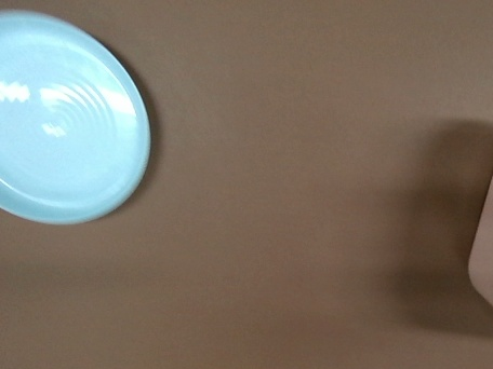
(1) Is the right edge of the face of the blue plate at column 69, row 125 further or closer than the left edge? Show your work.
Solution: Normal (right, down, forward): (-0.10, 0.09, -0.99)
Result: closer
